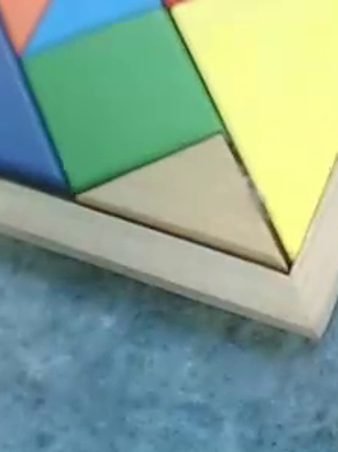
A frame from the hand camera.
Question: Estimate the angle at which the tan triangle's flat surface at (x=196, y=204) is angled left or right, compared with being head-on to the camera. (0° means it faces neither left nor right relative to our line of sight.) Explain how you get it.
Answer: Normal (right, down, forward): [-0.26, -0.34, -0.90]
Result: Left by 14 degrees

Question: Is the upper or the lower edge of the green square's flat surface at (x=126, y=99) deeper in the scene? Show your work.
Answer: Normal (right, down, forward): [-0.27, -0.39, -0.88]
Result: Upper

